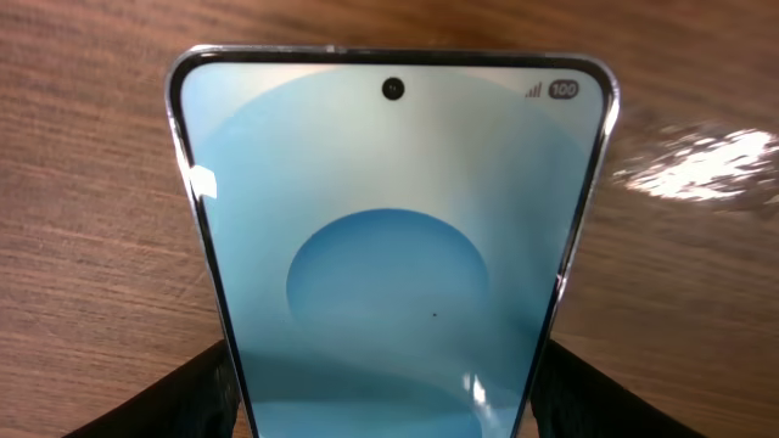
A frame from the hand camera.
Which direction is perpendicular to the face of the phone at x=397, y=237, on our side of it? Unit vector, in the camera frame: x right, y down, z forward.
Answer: x=0.02, y=0.34, z=-0.94
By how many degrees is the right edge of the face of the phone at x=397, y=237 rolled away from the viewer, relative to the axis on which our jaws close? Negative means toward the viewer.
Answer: 2
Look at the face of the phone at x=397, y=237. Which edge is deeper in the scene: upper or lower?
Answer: Lower
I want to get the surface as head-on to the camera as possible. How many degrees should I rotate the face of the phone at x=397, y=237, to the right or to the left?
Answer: Turn it 3 degrees left
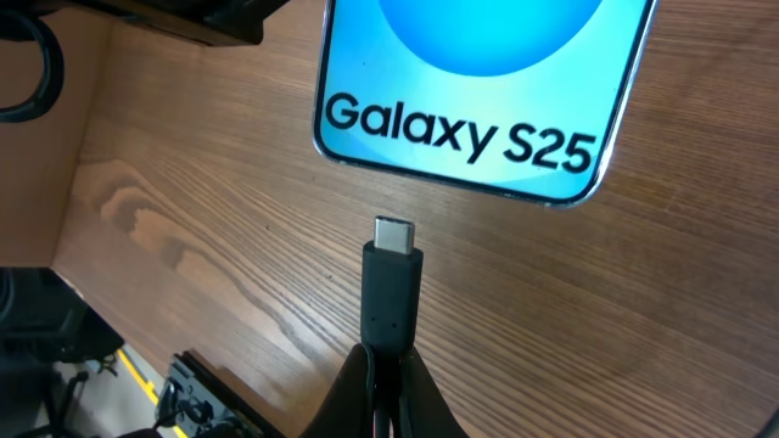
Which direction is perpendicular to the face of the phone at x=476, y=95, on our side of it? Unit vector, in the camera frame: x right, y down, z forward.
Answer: x=-0.19, y=0.17, z=-0.97
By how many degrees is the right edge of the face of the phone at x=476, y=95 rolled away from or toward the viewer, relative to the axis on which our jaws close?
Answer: 11 degrees toward
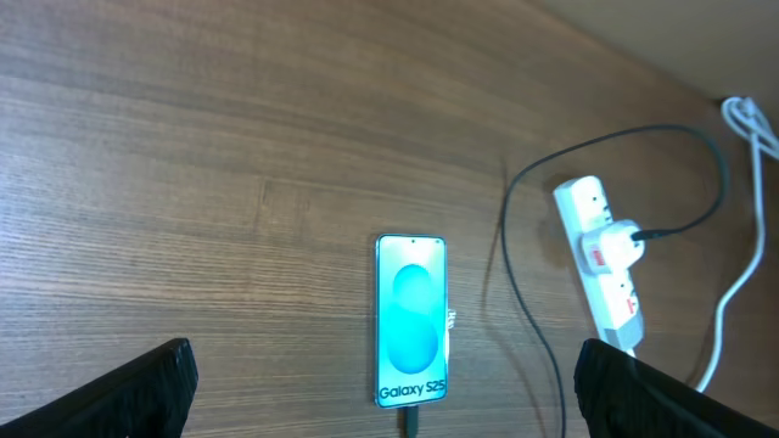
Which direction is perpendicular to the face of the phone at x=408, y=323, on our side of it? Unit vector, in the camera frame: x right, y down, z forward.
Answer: x=0.42, y=-0.13, z=-0.90
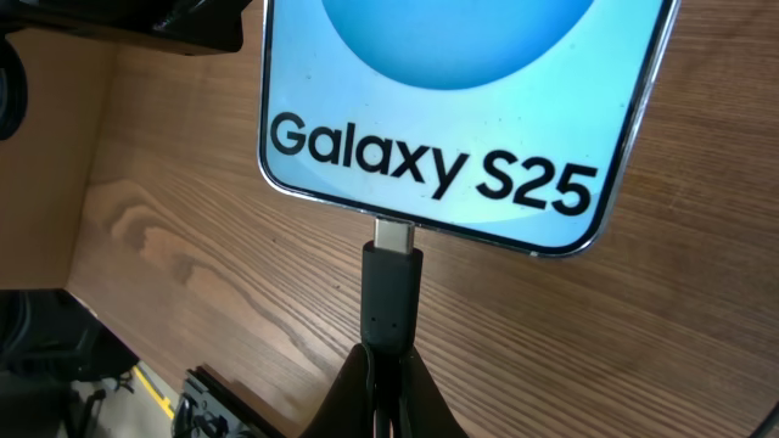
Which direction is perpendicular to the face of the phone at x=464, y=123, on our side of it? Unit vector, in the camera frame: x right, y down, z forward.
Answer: x=-0.29, y=0.19, z=-0.94
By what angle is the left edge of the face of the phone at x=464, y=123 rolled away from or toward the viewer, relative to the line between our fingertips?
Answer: 17 degrees away
